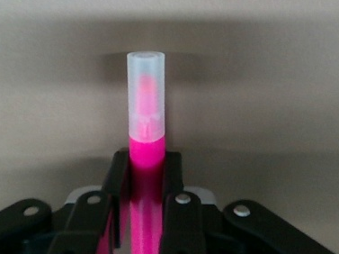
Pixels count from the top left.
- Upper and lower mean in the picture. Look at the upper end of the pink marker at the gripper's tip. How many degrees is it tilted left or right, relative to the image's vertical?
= 0°
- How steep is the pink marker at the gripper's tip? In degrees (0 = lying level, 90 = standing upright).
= 2°
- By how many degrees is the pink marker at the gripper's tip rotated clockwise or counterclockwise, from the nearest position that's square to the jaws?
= clockwise by 2°
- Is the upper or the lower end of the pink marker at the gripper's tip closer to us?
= upper
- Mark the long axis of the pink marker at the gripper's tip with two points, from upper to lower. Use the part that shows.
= (147, 51) and (145, 253)
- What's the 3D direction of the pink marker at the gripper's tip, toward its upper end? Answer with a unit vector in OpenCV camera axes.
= [0.02, -0.93, -0.36]
